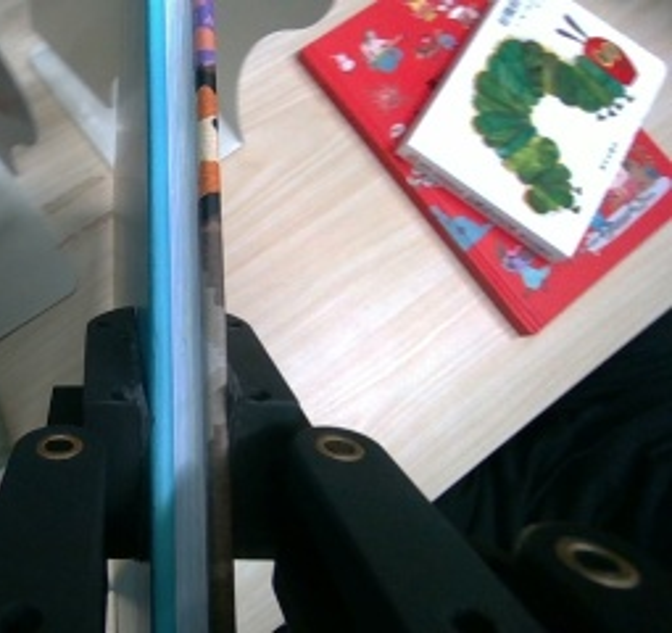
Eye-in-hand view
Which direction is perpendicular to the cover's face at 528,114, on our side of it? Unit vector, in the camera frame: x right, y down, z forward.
(0.44, -0.20, -0.88)
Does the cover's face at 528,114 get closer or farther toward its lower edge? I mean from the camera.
closer
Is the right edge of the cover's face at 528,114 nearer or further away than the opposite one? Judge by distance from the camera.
further away
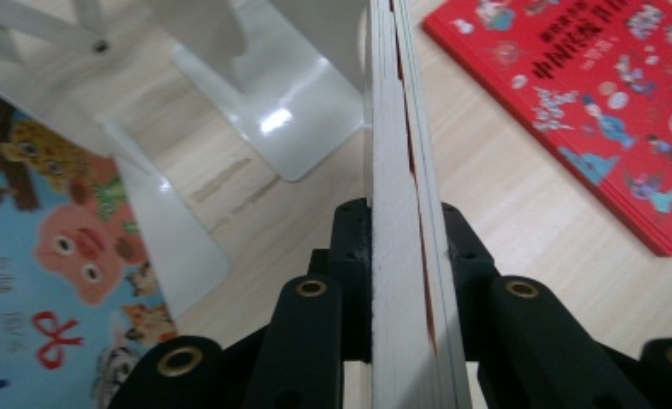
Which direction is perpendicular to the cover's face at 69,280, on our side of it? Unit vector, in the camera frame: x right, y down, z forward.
(0.91, -0.41, -0.04)
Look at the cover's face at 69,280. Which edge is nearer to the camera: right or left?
the left edge
